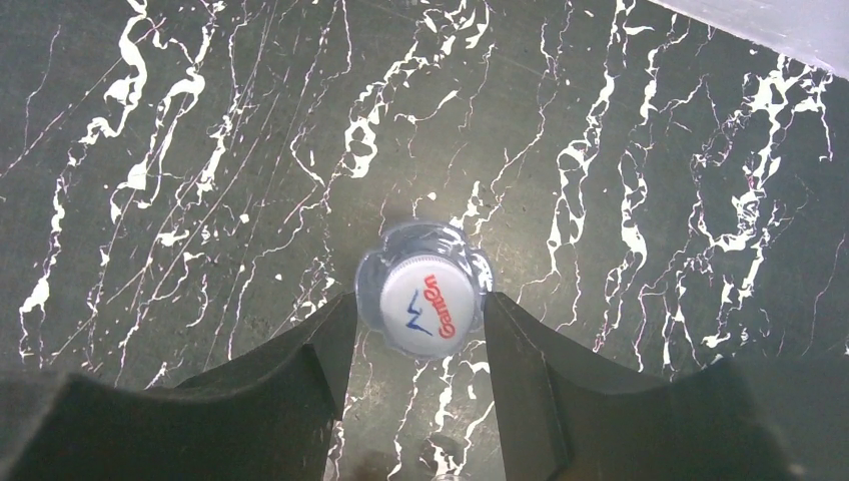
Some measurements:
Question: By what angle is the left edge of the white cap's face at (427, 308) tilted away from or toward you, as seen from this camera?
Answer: 5° toward

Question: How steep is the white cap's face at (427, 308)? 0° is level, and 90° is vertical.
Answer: 4°

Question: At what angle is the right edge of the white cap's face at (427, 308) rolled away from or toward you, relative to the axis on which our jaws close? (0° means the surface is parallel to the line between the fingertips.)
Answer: 4° away

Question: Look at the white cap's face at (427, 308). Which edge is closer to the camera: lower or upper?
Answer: upper

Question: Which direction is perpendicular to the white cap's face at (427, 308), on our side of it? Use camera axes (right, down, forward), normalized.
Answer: (0.09, 0.08, -0.99)

